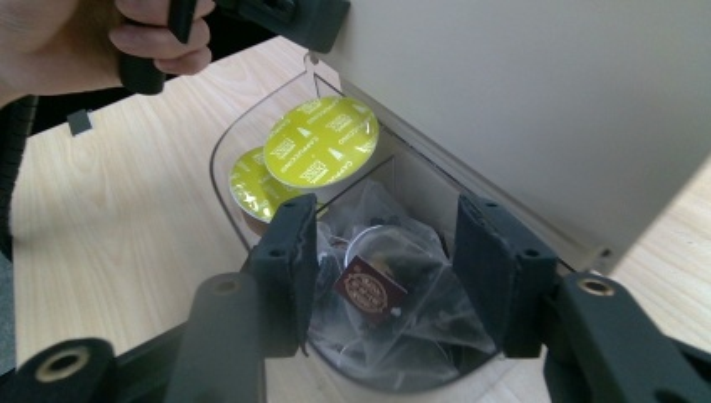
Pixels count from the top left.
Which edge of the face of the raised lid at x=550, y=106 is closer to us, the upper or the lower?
Upper.

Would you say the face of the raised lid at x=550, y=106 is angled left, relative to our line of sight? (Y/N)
Y

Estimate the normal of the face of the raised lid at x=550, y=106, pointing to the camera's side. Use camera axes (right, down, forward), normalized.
(-0.82, 0.38, -0.43)

